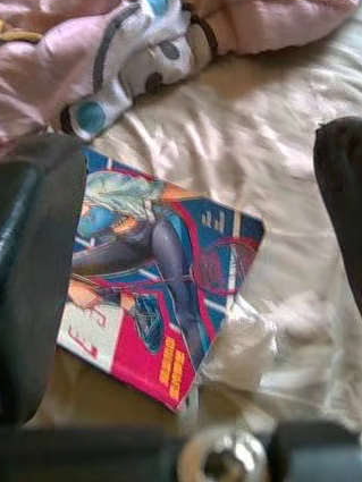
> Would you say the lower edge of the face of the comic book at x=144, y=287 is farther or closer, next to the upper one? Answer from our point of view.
Closer.
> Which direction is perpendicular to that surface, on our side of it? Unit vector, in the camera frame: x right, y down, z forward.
(-0.02, -0.45, -0.89)
